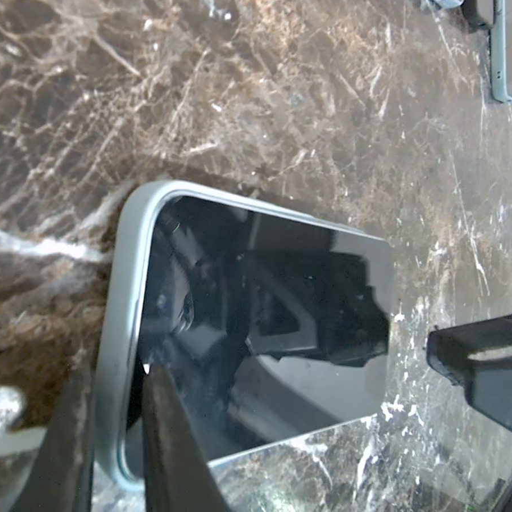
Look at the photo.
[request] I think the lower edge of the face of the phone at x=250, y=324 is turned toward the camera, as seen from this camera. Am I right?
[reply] No.
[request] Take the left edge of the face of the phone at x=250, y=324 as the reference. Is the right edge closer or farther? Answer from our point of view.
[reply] Farther.
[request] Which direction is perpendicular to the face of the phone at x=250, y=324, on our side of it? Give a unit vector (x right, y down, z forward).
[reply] [0.83, 0.14, -0.55]
